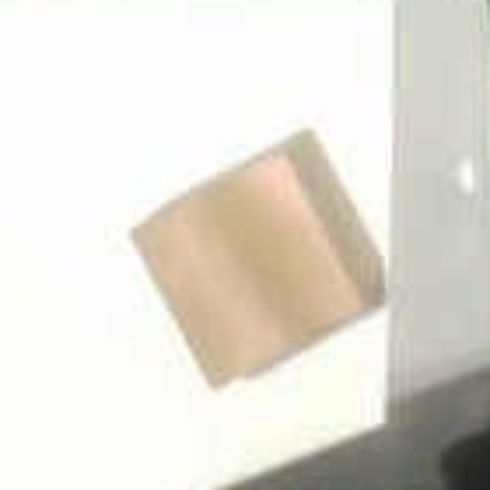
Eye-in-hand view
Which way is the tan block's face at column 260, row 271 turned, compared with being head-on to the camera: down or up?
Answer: Down.
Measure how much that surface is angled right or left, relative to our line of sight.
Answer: Left by 11 deg.
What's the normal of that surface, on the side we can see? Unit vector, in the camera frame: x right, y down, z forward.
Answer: x=-0.19, y=0.19, z=-0.96
